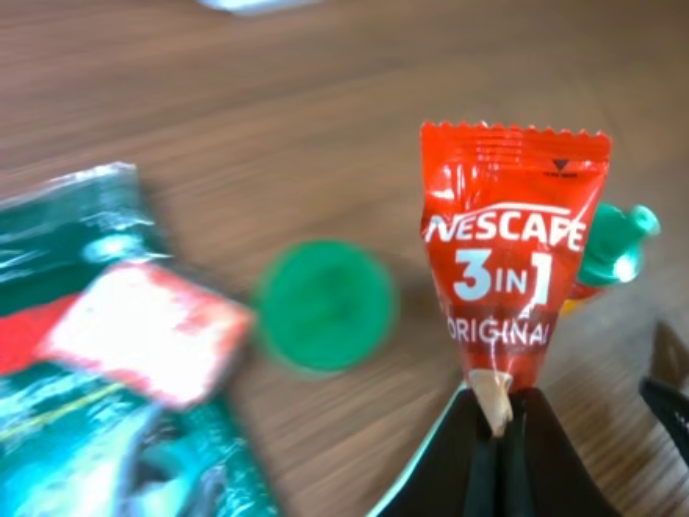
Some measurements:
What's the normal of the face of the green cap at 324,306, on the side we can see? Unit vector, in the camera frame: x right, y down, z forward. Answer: x=0.09, y=-0.24, z=-0.97
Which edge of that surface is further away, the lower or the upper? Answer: upper
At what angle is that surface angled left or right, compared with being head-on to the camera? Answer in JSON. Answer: {"direction": "right", "degrees": 3}
